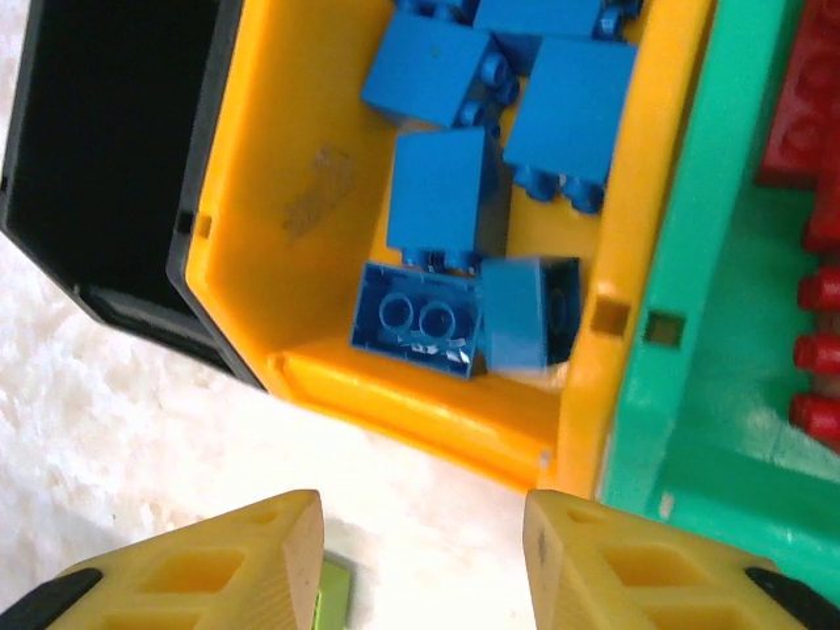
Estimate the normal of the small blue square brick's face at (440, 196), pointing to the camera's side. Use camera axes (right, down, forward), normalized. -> [-0.46, -0.05, -0.89]
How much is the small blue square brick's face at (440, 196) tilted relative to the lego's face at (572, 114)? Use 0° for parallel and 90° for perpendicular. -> 1°
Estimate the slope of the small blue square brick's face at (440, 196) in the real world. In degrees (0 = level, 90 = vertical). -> 2°
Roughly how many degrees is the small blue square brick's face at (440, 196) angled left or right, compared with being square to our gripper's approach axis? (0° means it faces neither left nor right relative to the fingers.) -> left by 31°
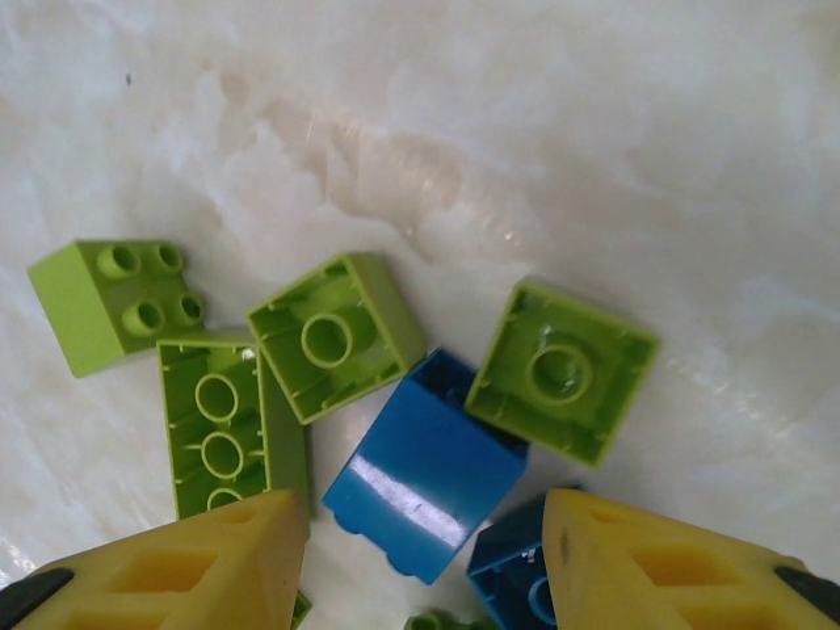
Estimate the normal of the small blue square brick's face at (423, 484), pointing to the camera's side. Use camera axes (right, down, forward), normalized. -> [-0.28, 0.13, -0.95]
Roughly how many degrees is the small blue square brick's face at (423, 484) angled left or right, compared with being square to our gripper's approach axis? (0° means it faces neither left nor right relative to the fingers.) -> left by 17°
